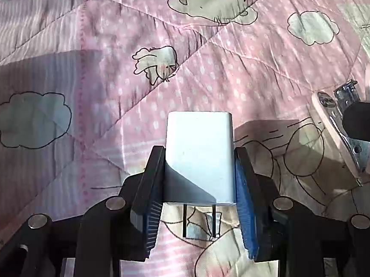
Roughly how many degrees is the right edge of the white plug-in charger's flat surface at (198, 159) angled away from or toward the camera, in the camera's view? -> 1° toward.
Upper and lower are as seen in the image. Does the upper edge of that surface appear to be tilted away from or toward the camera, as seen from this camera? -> Away.
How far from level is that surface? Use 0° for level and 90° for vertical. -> 9°.
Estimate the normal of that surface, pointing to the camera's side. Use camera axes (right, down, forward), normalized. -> [-0.06, -0.27, -0.96]
